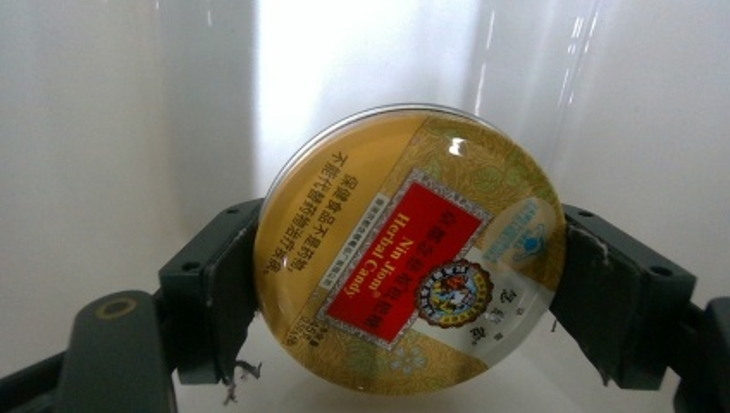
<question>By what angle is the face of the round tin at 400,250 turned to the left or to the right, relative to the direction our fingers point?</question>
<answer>2° right</answer>
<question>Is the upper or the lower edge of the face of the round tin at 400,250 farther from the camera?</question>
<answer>lower</answer>
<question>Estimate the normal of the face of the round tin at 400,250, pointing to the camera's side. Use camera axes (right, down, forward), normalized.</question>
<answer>x=0.04, y=0.30, z=-0.95</answer>
